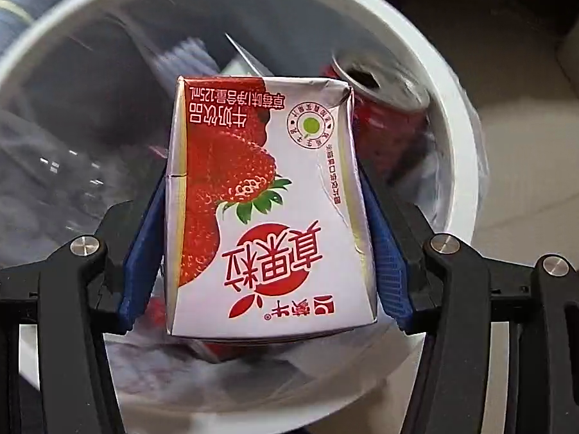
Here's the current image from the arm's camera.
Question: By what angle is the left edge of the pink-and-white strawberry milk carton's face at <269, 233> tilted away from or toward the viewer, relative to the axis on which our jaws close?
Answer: Toward by 2°.

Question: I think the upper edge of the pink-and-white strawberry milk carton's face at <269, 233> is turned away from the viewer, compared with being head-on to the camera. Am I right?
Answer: Yes.

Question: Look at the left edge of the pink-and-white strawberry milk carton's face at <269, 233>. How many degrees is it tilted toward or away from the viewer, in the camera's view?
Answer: Toward by 4°.

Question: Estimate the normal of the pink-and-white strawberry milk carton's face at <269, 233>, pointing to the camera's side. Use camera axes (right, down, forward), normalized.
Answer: x=0.11, y=-0.23, z=-0.97

